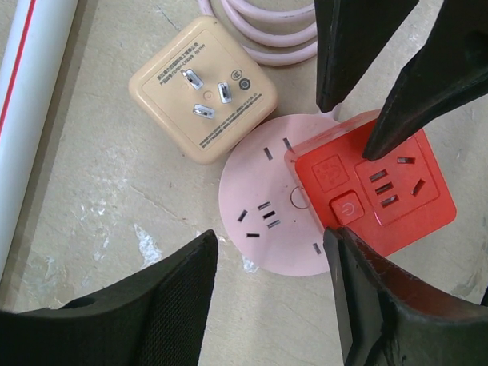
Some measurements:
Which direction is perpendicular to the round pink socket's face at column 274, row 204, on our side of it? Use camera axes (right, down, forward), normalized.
[-0.04, 0.14, -0.99]

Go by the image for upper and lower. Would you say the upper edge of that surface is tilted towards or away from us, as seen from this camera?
towards

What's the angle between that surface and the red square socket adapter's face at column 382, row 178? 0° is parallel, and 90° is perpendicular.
1 degree

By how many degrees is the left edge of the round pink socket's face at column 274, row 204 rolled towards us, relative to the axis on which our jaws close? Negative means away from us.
6

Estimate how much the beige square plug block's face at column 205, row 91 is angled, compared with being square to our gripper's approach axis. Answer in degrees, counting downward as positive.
-39

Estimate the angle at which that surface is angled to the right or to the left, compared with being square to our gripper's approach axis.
10 degrees right

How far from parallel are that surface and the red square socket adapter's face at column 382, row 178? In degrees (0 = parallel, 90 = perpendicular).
4 degrees

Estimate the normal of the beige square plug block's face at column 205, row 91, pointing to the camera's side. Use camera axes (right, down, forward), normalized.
[-0.01, 0.18, -0.98]

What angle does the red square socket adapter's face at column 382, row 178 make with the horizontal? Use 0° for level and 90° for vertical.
1 degree

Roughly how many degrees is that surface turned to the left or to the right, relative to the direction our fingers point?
8 degrees right

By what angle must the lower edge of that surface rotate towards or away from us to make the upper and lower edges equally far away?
turn it 7 degrees towards us

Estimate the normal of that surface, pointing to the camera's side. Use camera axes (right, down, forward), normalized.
[-0.04, 0.12, -0.99]

